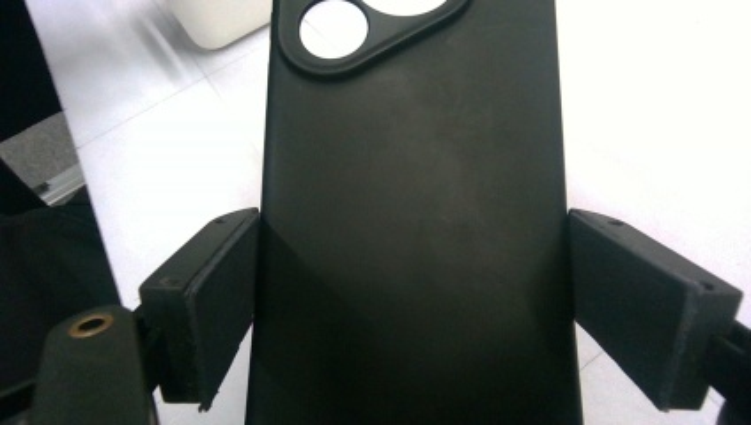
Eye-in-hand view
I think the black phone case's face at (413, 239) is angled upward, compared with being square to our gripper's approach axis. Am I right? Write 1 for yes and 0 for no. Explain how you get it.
Normal (right, down, forward): (-0.01, -0.08, -1.00)
Fingers: (-0.01, -0.31, 0.95)
Result: 1
